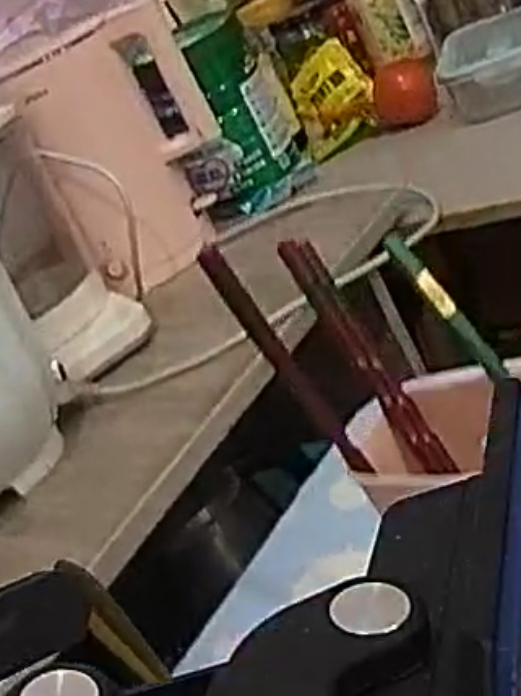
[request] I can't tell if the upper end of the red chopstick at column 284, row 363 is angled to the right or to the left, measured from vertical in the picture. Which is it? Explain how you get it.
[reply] Ends: upper column 202, row 249; lower column 368, row 475
Result: to the left
